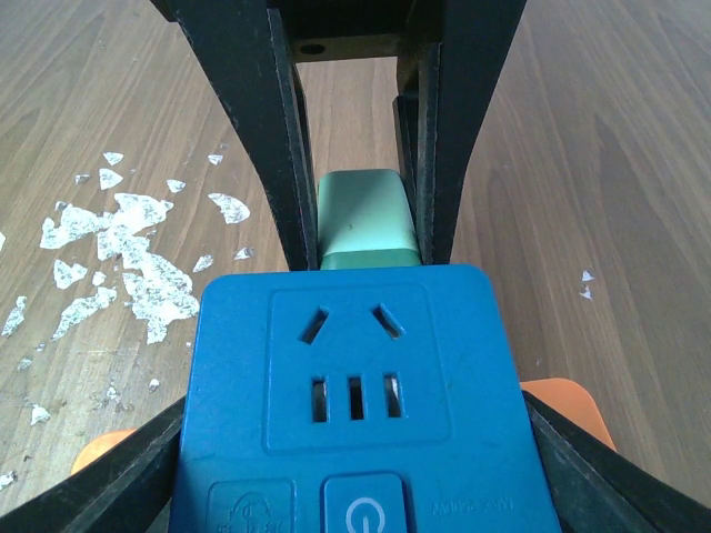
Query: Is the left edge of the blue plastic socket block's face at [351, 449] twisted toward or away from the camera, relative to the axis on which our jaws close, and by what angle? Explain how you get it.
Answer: Normal (right, down, forward): [0.02, -0.56, -0.83]
Line between the fingertips: [1.00, -0.01, -0.01]
Result: 2 deg toward
